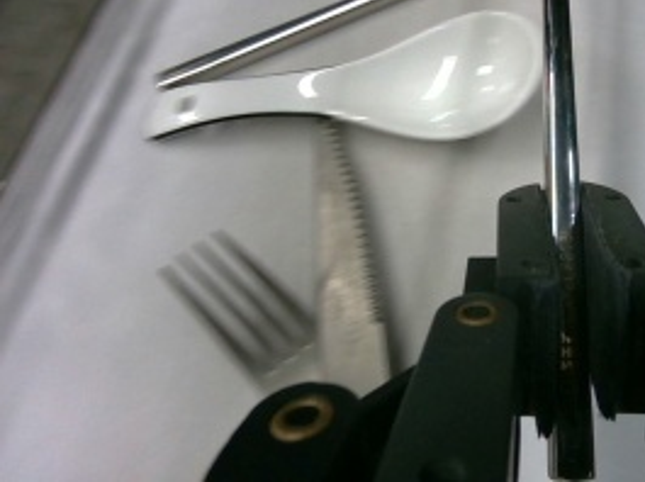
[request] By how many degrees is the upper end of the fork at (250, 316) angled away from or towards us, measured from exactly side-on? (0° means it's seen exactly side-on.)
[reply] 27° away from us
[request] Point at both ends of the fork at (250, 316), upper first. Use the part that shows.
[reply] (188, 249) and (309, 381)
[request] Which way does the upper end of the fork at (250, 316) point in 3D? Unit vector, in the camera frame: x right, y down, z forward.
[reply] (-0.62, -0.63, 0.46)
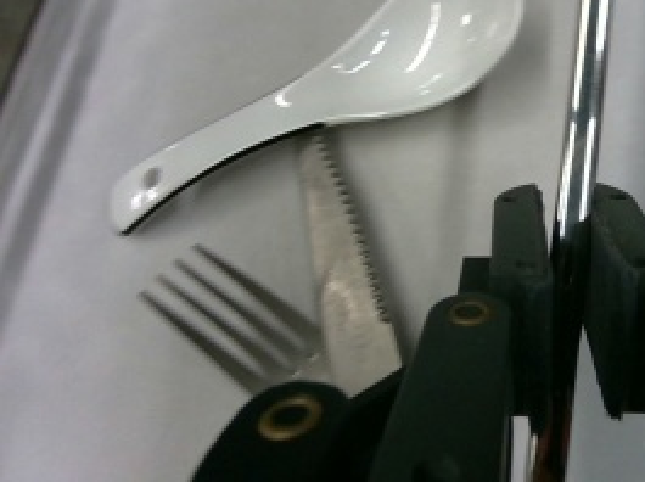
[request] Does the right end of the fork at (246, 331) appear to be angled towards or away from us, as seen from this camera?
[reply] towards us
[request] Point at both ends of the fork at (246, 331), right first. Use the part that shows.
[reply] (332, 375) and (151, 282)
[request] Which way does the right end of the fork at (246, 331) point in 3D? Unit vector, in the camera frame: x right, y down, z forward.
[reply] (0.80, 0.39, -0.46)
